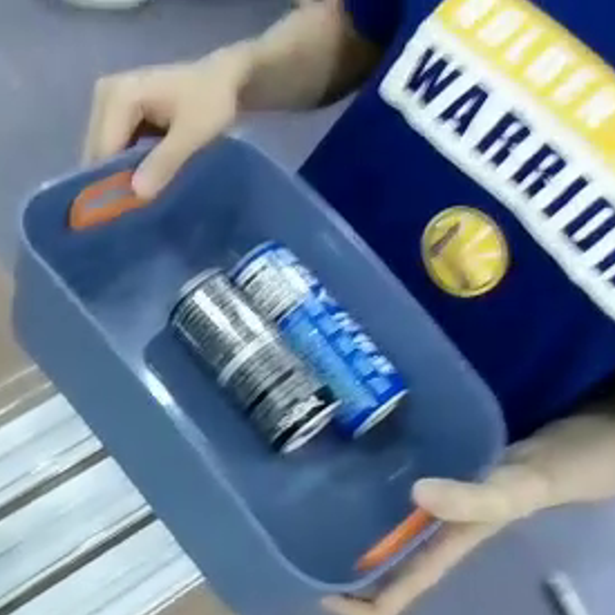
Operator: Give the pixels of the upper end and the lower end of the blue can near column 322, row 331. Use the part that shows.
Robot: column 250, row 252 and column 391, row 413
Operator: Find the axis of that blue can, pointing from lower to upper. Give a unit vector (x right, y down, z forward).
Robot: (-0.65, -0.73, 0.22)
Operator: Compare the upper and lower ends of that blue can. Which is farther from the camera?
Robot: Upper.
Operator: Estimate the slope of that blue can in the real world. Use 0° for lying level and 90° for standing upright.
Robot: 2°.
